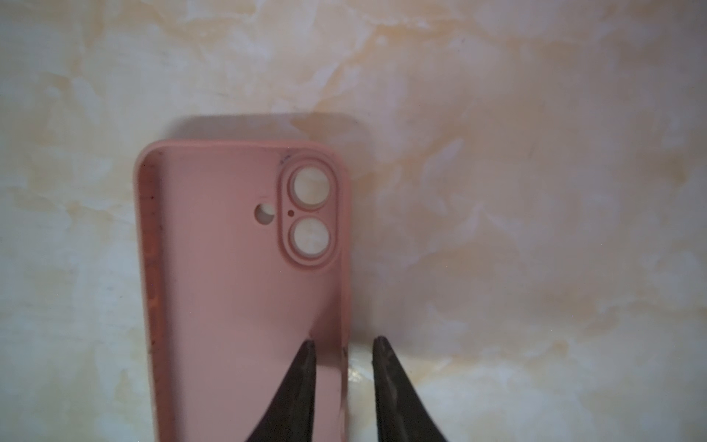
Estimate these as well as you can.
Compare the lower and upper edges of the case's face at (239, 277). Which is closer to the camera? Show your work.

Normal (right, down, forward): (0.02, 0.16, -0.99)
Result: Upper

